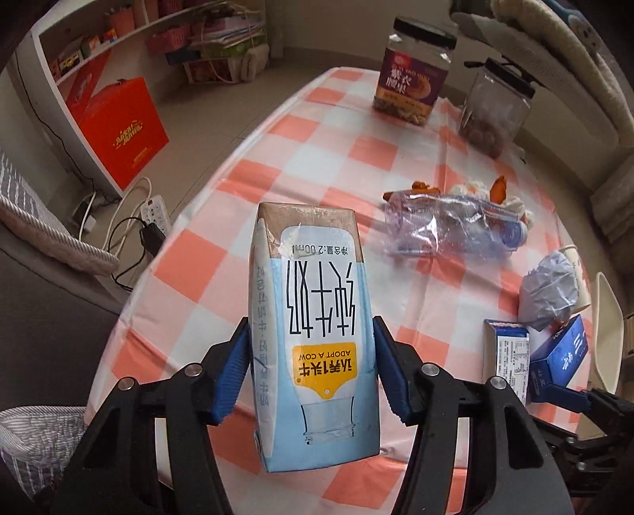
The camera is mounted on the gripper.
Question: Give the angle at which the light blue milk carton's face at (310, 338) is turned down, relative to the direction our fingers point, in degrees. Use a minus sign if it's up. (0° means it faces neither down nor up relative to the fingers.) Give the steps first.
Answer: Normal (right, down, forward): (0.26, -0.36, -0.90)
Fingers: (-0.03, -0.25, 0.97)
Result: -36

